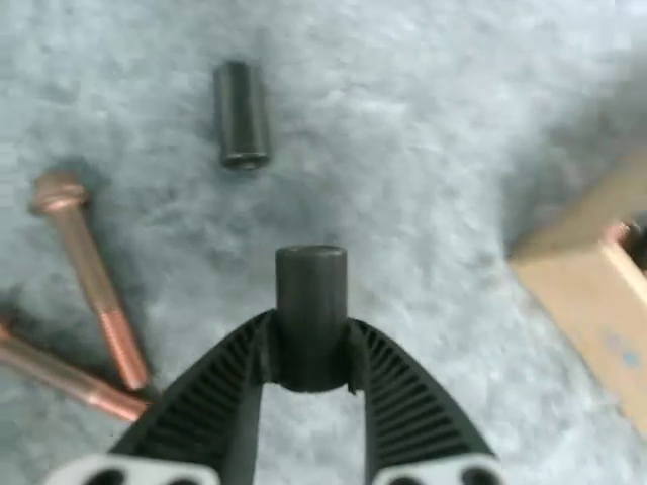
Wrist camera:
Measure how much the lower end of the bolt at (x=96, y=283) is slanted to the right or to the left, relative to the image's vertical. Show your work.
Ends: lower (x=142, y=387); upper (x=47, y=173)
Result: 24 degrees right.
